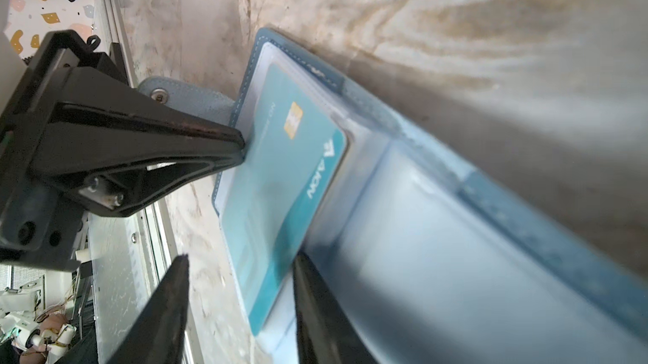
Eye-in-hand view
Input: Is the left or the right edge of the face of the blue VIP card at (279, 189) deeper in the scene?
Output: left
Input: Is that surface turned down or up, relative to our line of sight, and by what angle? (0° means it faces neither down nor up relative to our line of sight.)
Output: down by 1 degree
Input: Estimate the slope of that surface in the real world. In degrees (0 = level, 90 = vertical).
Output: 12 degrees
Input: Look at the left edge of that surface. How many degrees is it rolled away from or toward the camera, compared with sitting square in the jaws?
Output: away by 64 degrees
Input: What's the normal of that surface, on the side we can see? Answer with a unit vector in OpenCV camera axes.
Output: (-0.74, 0.01, -0.67)
